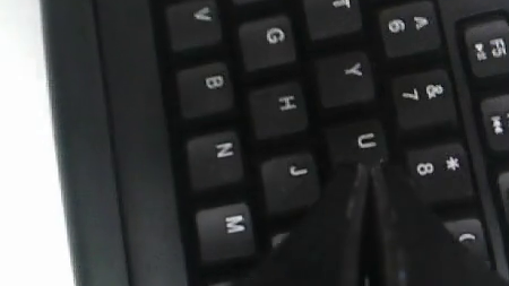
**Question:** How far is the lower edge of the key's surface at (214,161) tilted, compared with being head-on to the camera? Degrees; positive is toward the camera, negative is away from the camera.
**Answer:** -3

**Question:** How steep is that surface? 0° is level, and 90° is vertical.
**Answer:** 2 degrees.

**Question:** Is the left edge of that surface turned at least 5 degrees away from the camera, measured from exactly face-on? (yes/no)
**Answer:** Yes.

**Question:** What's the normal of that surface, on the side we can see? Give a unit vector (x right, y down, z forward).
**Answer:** x=-0.31, y=0.03, z=-0.95

